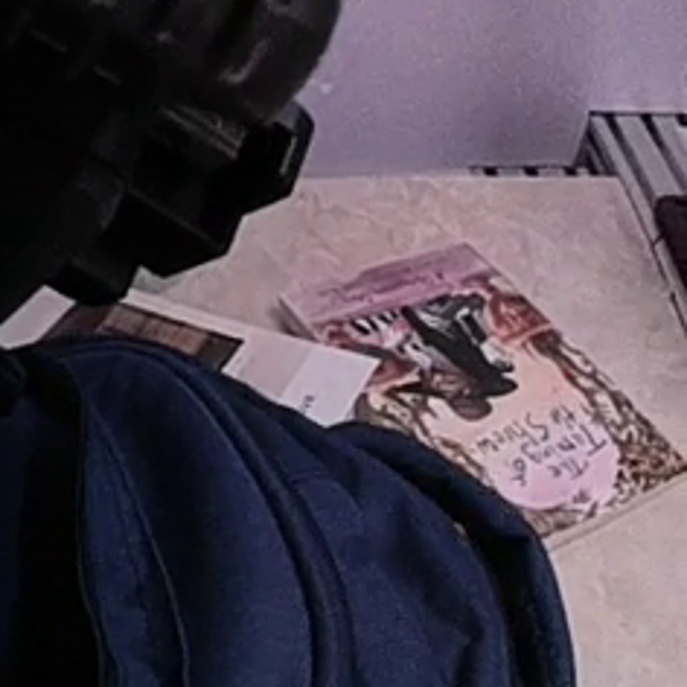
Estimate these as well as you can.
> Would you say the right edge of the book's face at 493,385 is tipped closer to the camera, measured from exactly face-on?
nope
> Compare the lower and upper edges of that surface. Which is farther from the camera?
upper
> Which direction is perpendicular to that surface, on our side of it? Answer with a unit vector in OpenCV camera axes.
[0.10, -0.79, -0.60]
